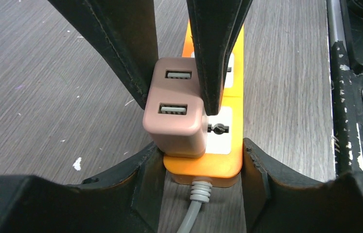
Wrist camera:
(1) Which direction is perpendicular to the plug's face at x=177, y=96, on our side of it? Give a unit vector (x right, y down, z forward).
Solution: (-0.13, -0.38, -0.92)
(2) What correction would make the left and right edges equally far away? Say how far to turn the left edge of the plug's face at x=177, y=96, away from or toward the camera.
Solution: turn it toward the camera by 10°
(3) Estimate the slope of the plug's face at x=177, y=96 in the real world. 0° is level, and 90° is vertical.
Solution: 9°
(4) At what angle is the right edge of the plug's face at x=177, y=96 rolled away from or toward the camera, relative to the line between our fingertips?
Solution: toward by 2°
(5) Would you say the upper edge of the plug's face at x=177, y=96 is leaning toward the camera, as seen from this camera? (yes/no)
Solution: no
